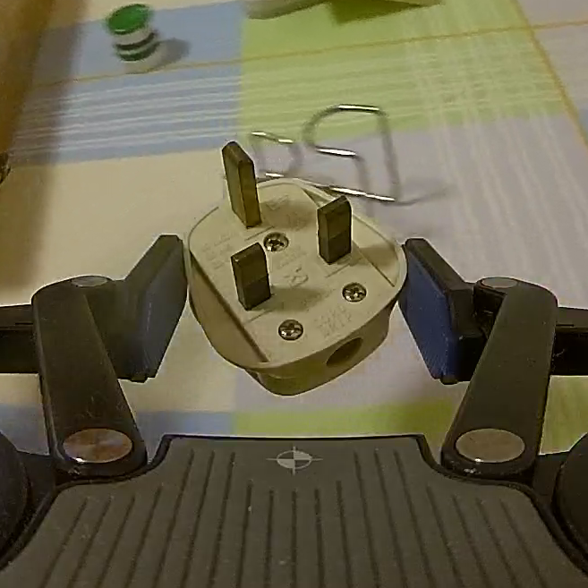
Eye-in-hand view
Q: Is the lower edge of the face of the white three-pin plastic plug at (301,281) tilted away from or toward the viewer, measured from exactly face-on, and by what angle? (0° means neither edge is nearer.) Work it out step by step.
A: Normal (right, down, forward): (-0.07, -0.46, -0.89)
Result: 28° toward the viewer
